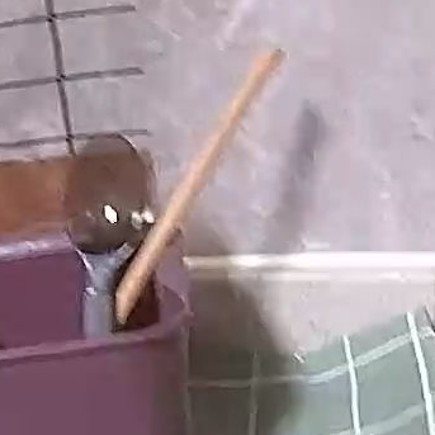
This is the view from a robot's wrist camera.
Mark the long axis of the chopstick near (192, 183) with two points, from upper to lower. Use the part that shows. (277, 48) and (111, 322)
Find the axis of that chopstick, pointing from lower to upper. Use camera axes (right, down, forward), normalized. x=0.50, y=-0.85, z=0.16
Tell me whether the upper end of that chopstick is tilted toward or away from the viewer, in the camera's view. Away
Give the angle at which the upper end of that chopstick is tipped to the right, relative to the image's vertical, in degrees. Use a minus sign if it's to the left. 31
